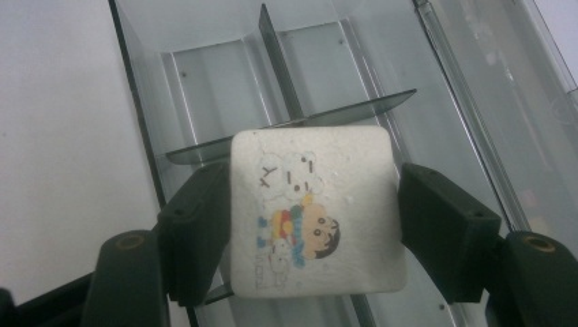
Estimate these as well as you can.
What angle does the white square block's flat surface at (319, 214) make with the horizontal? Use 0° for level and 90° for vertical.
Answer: 8°
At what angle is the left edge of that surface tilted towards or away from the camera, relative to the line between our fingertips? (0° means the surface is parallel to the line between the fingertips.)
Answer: towards by 1°
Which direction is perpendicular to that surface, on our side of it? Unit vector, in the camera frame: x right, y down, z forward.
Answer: (0.02, -0.18, -0.98)
